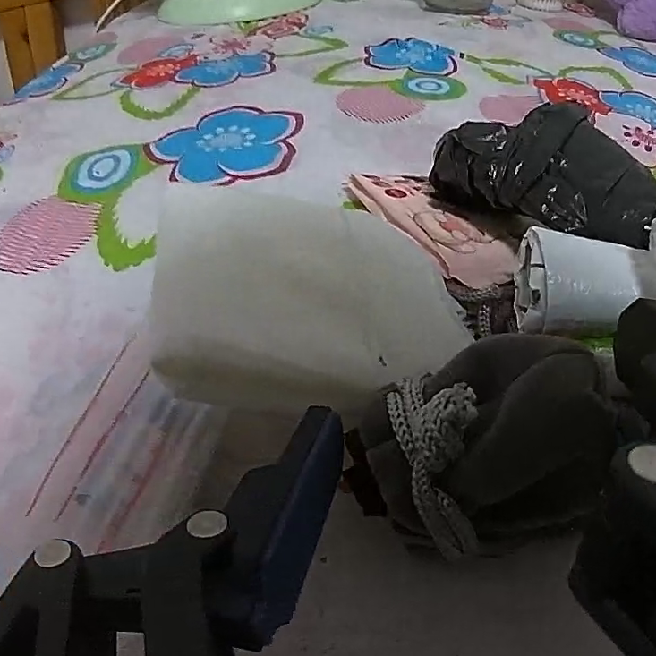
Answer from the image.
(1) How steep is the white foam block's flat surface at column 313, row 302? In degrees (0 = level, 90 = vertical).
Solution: 27°
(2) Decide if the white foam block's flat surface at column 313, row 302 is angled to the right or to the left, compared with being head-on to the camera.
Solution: right
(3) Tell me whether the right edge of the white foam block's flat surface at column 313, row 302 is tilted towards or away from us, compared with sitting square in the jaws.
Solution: away
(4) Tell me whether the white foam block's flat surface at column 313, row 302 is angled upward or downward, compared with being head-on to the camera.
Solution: up
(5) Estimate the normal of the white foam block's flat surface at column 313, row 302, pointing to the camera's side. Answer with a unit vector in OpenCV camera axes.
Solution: x=0.39, y=-0.56, z=-0.73
